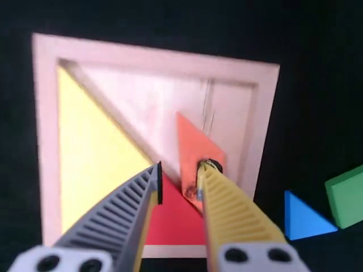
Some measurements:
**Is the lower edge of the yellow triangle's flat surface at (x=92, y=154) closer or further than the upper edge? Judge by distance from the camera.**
further

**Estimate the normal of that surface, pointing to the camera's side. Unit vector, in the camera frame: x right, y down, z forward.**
x=0.13, y=0.26, z=-0.96

